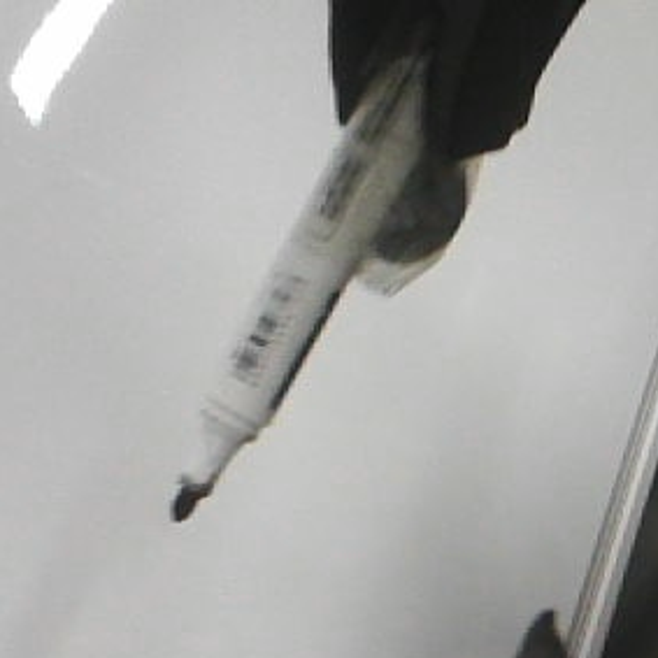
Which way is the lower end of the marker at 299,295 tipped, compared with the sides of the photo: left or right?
left
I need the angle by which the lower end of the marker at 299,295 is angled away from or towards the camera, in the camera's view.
1° away from the camera
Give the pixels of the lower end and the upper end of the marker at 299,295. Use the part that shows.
179,521 and 424,58
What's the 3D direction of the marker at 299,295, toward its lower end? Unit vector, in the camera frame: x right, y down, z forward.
(-0.48, 0.88, 0.04)
